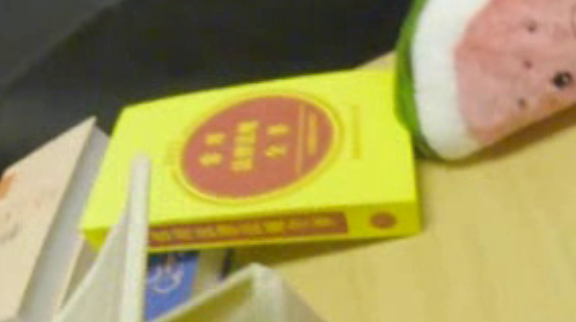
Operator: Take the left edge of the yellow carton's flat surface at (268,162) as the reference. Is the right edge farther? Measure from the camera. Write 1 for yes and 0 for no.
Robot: 0
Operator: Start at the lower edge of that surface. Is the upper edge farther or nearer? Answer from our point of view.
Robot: farther
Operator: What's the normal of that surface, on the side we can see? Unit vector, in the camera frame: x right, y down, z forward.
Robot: (-0.23, -0.69, -0.69)
